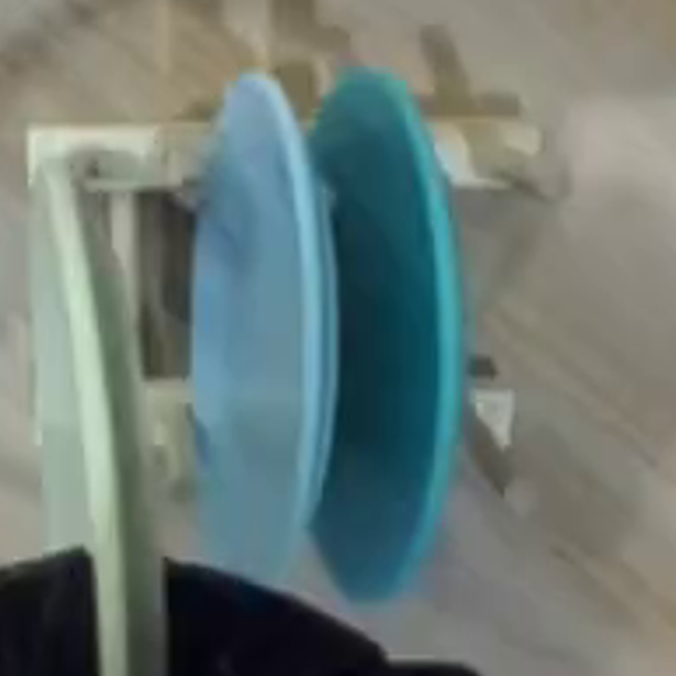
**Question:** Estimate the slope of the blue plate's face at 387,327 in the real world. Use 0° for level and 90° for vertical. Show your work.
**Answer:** Normal (right, down, forward): (-0.93, -0.01, -0.37)
Up: (0.13, 0.23, -0.96)
Result: 76°

